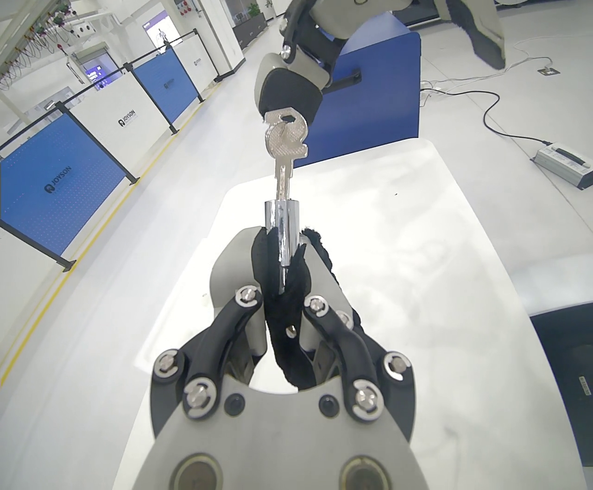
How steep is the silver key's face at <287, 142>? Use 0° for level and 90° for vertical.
59°.
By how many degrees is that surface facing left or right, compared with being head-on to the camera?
Right by 10°.
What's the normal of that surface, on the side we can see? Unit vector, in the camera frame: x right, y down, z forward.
(0.21, 0.19, -0.96)
